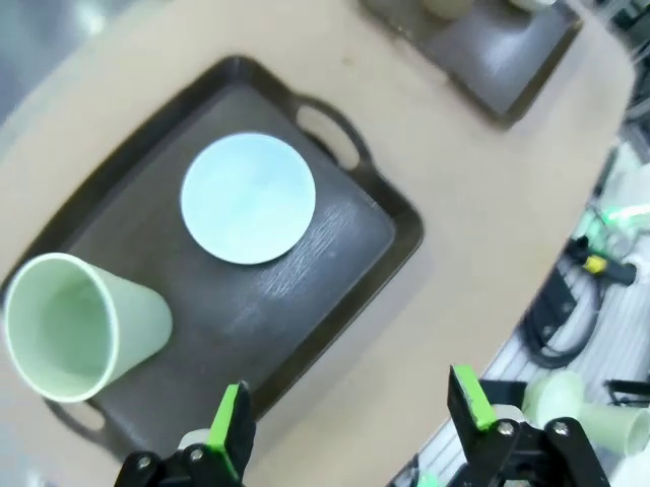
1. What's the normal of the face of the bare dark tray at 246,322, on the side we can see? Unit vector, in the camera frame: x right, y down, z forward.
[0.15, -0.15, -0.98]
